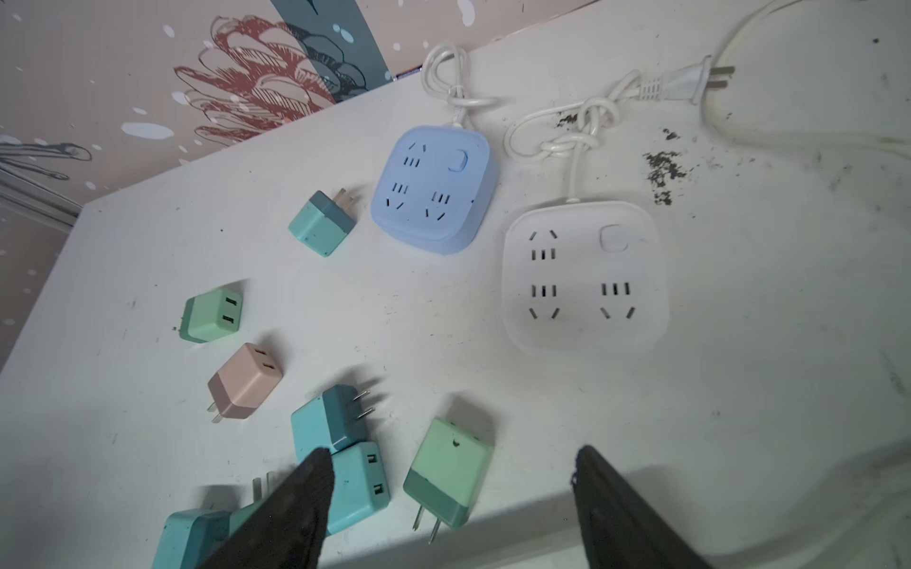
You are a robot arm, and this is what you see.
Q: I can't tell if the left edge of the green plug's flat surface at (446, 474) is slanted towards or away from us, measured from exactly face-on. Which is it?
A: Away
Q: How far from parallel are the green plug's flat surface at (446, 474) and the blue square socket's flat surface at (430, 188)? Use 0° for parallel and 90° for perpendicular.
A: 11 deg
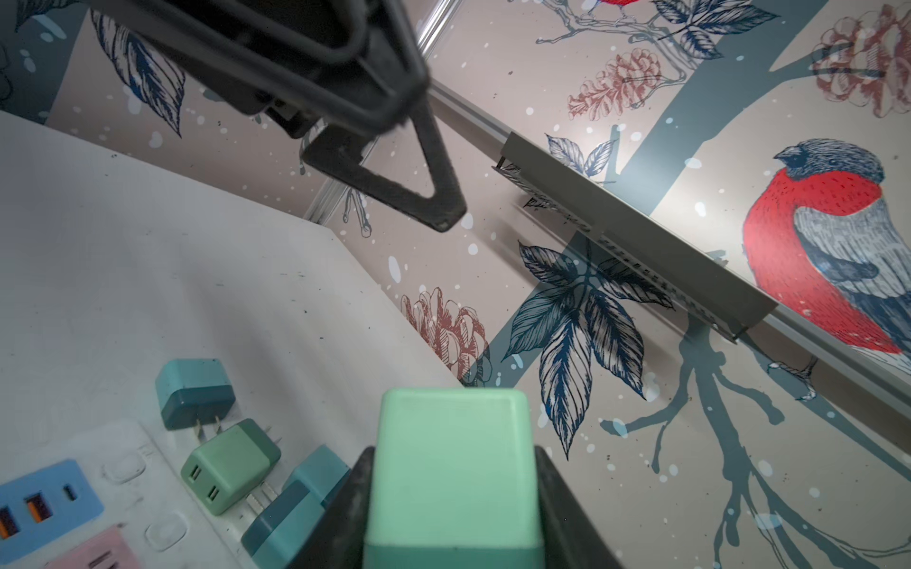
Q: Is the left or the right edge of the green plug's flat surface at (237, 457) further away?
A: Right
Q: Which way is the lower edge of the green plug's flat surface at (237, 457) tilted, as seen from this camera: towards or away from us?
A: Towards
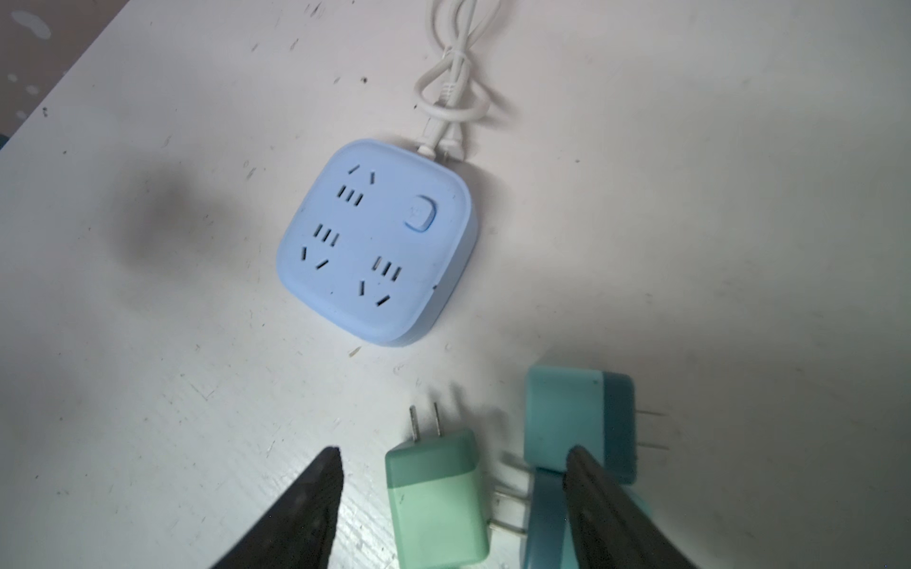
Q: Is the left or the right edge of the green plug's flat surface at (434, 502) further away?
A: Left
